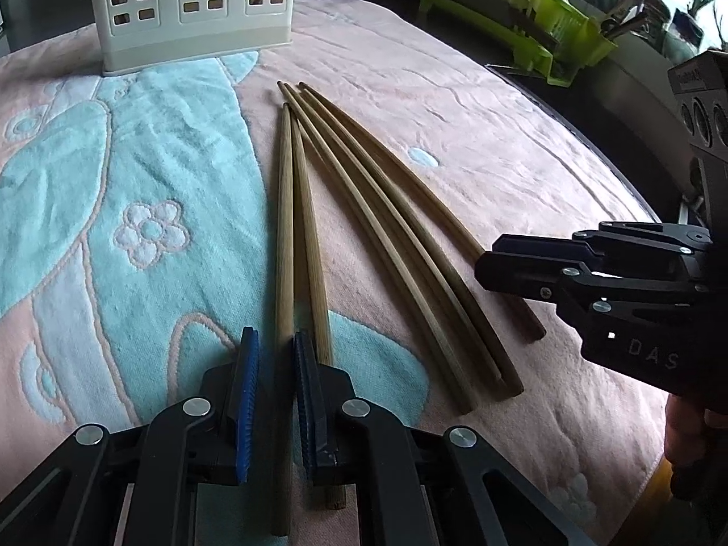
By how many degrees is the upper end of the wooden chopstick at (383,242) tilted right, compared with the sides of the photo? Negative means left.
-31
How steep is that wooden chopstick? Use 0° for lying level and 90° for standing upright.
1 degree
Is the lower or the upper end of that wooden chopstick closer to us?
lower
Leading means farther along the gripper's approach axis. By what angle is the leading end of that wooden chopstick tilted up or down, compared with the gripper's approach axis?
up by 40 degrees
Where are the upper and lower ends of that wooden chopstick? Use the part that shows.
(277,83) and (471,410)
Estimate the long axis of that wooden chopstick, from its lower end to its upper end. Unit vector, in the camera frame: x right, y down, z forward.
x=-0.43, y=-0.81, z=0.40
